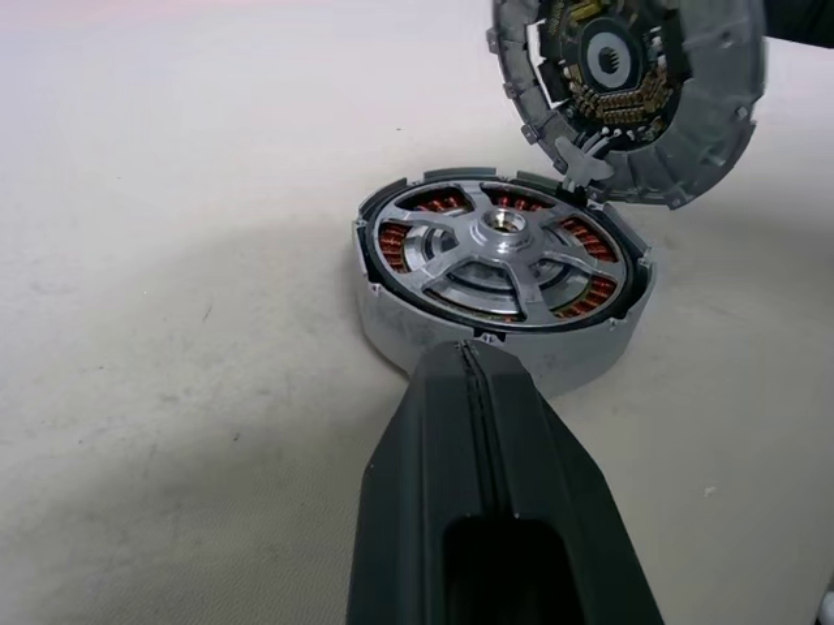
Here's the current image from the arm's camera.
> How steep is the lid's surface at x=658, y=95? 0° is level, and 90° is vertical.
80 degrees
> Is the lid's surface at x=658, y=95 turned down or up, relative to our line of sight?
Down
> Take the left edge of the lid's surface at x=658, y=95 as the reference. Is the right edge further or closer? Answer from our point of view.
Closer
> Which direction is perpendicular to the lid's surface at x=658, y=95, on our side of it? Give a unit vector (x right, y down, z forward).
(-0.83, 0.46, -0.32)
